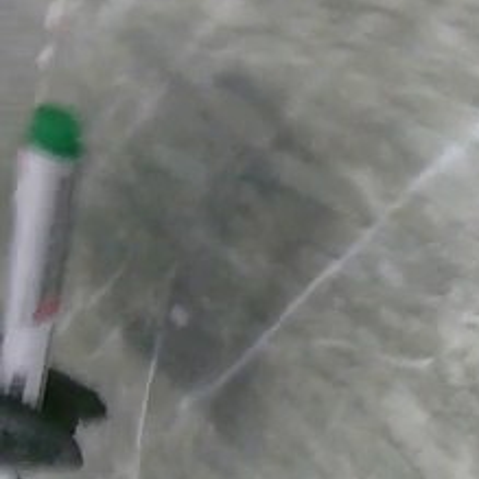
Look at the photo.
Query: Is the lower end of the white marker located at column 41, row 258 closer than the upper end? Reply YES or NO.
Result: NO
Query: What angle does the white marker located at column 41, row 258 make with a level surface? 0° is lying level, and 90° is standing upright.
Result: 4 degrees
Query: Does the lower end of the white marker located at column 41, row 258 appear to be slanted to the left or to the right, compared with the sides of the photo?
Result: left
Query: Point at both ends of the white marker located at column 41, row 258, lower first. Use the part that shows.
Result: column 19, row 404 and column 62, row 109
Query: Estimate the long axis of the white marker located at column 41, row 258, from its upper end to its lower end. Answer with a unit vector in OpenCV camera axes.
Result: x=-0.26, y=0.76, z=0.59
